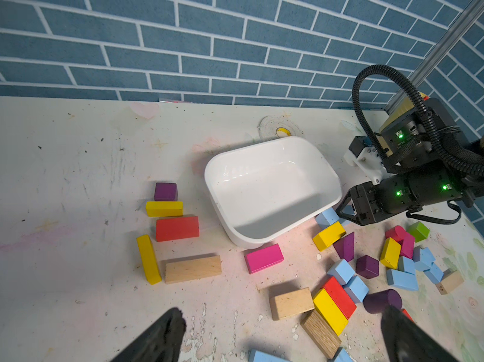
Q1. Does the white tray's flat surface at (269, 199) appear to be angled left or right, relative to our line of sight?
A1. right

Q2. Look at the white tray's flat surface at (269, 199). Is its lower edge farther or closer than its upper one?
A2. closer

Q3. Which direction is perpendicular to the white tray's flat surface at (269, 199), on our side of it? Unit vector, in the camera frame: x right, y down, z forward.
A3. x=0.18, y=-0.56, z=-0.81

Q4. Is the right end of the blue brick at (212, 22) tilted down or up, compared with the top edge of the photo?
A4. down

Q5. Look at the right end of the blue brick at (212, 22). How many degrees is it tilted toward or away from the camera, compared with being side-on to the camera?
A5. 13 deg away from the camera

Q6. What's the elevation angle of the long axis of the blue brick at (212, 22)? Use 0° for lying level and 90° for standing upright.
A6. 1 deg

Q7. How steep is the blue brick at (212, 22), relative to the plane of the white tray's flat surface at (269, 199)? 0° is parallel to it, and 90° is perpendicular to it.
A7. 1 deg

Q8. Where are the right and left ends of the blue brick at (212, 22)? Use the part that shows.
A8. (243, 28) and (178, 15)

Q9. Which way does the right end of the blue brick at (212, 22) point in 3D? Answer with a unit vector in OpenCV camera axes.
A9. x=0.95, y=-0.14, z=0.28

